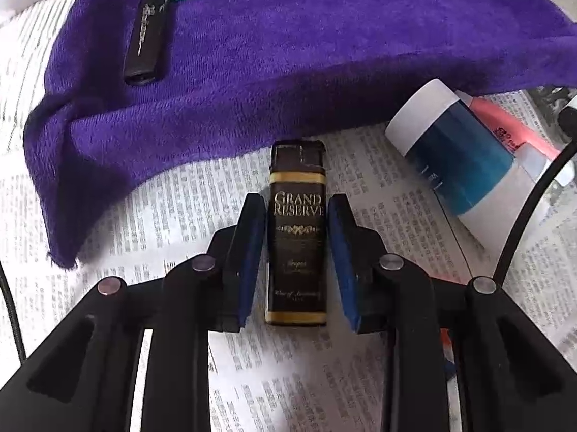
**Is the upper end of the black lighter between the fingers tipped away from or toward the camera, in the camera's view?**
Away.

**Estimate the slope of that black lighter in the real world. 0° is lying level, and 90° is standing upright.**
2 degrees.

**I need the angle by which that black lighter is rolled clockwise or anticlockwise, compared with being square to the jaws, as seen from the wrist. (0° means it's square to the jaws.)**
Clockwise by 2 degrees.

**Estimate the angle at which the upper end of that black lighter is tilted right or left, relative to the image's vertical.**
Right by 1 degree.

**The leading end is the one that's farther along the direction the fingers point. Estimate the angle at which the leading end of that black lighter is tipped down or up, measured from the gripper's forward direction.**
Up by 46 degrees.

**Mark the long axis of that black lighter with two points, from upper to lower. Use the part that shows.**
299,140 and 295,325

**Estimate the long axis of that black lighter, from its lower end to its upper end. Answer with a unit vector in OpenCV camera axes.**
[0.03, -0.98, 0.21]

